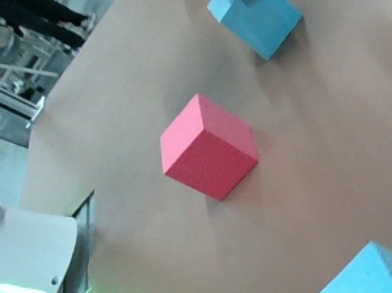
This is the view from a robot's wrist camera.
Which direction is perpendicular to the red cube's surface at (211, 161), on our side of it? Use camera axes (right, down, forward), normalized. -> x=0.07, y=0.55, z=-0.83
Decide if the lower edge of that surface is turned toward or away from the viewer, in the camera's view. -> Away from the viewer.
